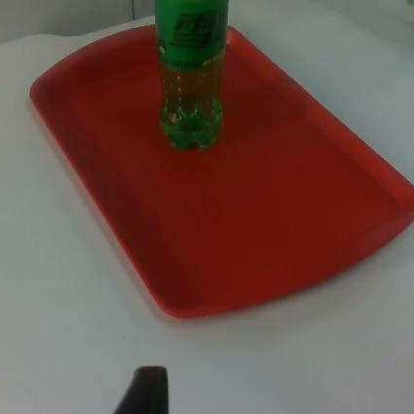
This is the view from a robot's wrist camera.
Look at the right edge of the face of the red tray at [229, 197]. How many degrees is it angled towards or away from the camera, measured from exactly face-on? 4 deg away
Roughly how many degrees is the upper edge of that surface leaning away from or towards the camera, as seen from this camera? 45 deg away
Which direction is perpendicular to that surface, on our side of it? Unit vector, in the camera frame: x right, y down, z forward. (0.03, -0.69, -0.72)
